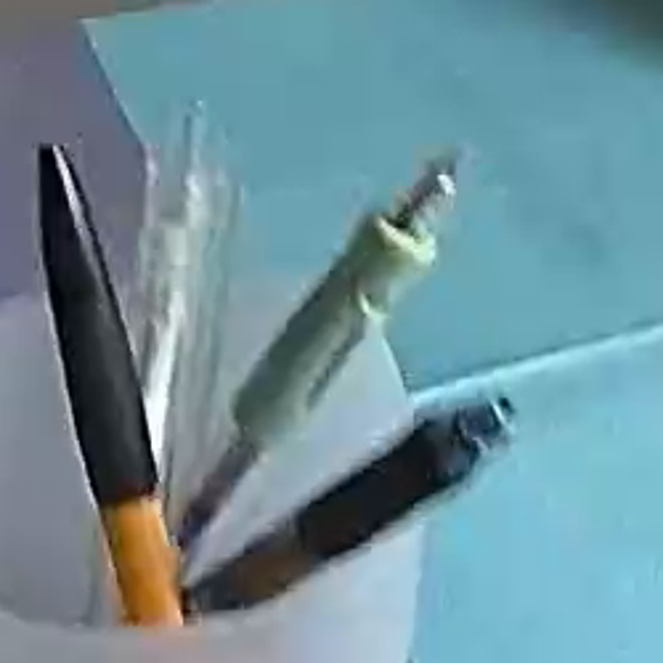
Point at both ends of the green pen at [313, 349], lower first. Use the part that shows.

[171, 539] and [453, 158]

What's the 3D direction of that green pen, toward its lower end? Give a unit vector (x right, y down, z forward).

x=-0.59, y=0.80, z=0.08

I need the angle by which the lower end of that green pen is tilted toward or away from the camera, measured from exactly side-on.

6 deg away from the camera

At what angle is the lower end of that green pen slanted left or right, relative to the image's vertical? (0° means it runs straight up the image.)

37 deg left

